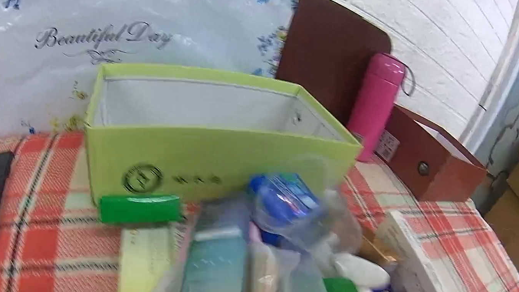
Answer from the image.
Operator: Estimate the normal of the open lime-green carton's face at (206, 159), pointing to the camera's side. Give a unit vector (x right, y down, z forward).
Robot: x=0.33, y=0.59, z=-0.74
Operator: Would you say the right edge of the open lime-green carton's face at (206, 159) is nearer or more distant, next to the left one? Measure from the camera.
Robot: more distant
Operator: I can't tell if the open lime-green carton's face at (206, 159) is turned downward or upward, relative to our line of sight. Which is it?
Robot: down
